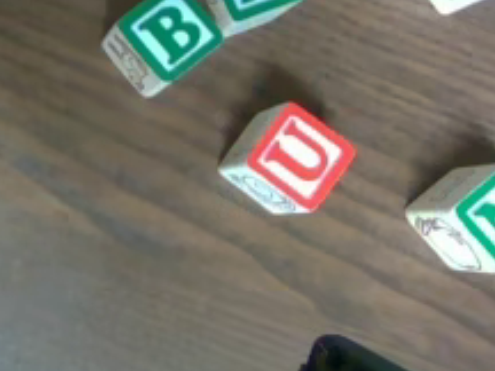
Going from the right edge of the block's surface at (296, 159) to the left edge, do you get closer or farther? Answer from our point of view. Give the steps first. Normal (right, down, forward): x=0.34, y=-0.07, z=-0.94
Result: closer
